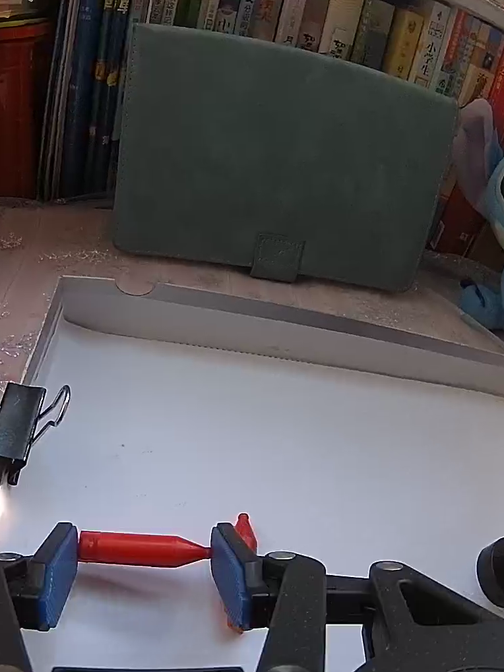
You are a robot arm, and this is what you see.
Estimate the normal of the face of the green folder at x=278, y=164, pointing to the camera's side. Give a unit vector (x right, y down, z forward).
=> (0.17, 0.48, -0.86)
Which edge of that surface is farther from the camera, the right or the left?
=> the right edge
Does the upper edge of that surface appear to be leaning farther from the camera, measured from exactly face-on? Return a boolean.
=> false
